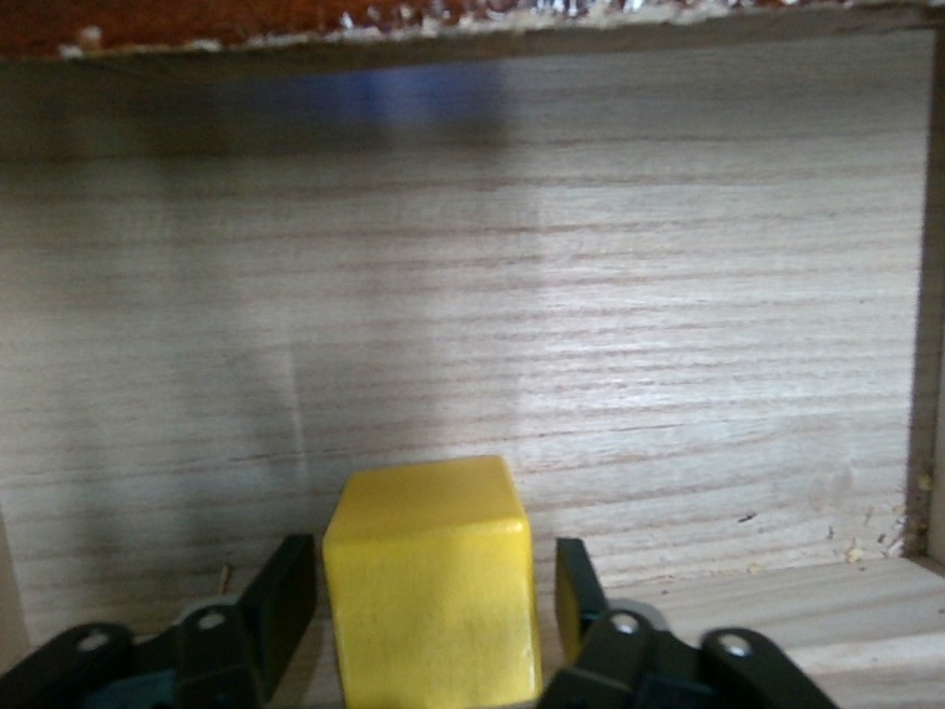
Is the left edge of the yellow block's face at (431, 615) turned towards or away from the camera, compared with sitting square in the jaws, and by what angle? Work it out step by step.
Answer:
Normal (right, down, forward): x=0.06, y=0.03, z=-1.00
Line between the fingertips: x=1.00, y=-0.01, z=0.00
Result: towards by 3°
